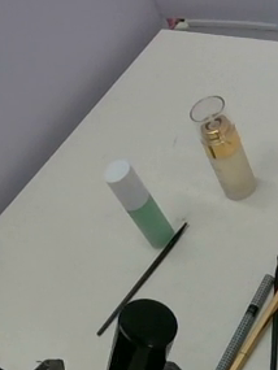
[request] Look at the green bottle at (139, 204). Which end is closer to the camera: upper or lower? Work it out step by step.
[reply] Ends: upper (111, 163); lower (166, 244)
Axis, lower to upper (right, down, forward): x=-0.43, y=-0.64, z=-0.63
Result: the upper end
